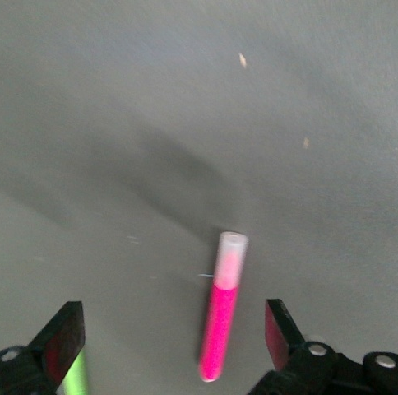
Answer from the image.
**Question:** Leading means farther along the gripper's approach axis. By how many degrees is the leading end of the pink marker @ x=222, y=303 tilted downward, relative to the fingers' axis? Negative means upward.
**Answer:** 69

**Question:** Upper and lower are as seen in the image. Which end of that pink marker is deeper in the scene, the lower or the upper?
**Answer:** The lower end

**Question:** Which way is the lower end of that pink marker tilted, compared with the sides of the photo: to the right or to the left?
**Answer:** To the left

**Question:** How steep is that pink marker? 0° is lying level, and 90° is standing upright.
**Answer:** 0°

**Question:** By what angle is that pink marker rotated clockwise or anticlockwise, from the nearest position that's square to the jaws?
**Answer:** Clockwise by 7°

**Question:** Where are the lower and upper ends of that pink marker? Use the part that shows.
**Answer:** x=207, y=382 and x=235, y=232

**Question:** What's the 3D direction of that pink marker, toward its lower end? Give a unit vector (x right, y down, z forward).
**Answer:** x=-0.11, y=0.90, z=0.42

